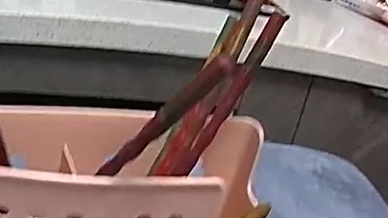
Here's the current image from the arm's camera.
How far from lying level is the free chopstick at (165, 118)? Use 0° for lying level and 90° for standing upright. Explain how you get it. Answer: Ends: right (230, 58); left (99, 178)
Axis, left to right (right, down, forward): x=0.68, y=-0.58, z=-0.45
Up: x=0.26, y=-0.86, z=-0.44
Result: 61 deg
